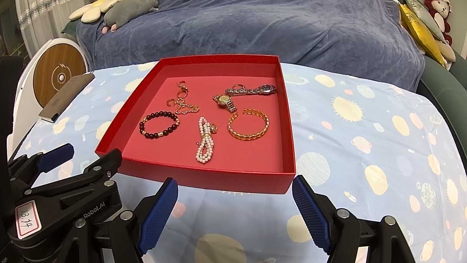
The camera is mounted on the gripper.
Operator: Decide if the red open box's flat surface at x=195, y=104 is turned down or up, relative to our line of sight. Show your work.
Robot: Normal (right, down, forward): x=-0.05, y=-0.65, z=-0.76
Result: Up.
